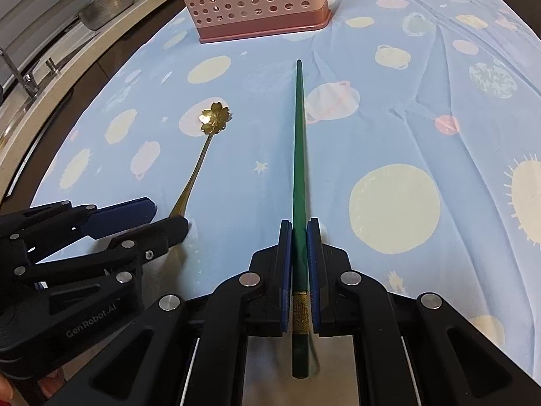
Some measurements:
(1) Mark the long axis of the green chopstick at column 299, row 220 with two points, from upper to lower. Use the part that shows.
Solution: column 299, row 60 and column 300, row 378
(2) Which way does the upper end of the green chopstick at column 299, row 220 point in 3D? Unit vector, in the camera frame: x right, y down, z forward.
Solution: x=0.07, y=-0.81, z=0.58
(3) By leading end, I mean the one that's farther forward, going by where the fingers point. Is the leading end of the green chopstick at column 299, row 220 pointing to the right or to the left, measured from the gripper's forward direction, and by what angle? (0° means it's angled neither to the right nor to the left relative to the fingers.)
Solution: 0 deg
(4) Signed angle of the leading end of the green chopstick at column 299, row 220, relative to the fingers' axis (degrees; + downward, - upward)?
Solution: -31
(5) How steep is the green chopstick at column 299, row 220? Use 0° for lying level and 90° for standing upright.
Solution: 8 deg
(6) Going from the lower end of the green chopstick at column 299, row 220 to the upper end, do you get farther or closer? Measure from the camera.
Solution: farther
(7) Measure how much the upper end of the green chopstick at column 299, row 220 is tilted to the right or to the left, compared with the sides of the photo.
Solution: 0 deg
